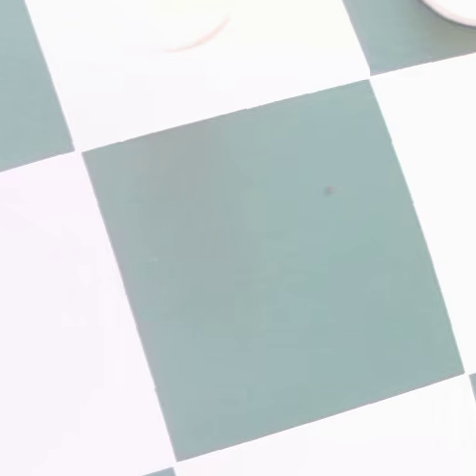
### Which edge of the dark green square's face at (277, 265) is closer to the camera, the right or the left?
the left edge

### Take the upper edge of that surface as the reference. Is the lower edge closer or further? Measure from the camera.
closer

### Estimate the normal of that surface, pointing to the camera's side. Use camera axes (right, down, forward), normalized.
(0.14, -0.16, -0.98)

